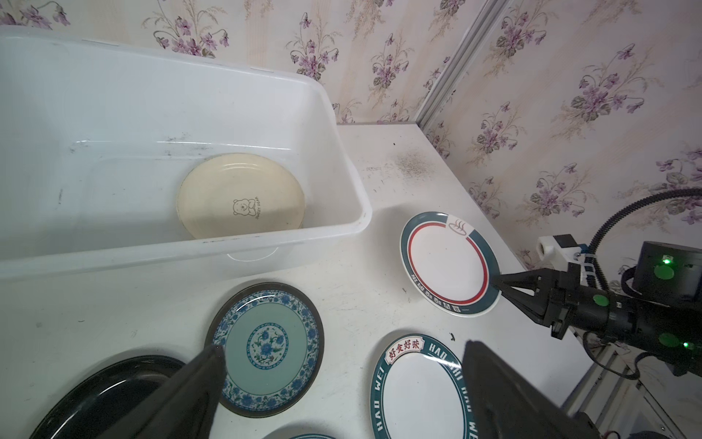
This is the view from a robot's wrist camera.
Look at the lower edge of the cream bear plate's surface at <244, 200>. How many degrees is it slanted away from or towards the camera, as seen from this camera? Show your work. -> Normal (right, down, forward): [0.34, -0.45, -0.82]
Result: 31° towards
